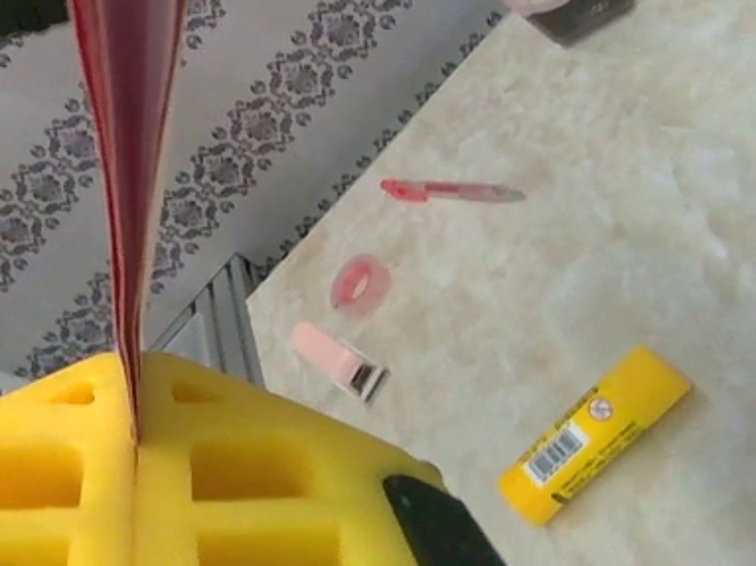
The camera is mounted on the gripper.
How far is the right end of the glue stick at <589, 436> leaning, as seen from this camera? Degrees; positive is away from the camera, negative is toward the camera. -10
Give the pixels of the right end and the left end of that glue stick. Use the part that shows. <667, 365> and <513, 506>
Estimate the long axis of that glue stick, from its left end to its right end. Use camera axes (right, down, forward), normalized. x=0.66, y=-0.72, z=-0.21
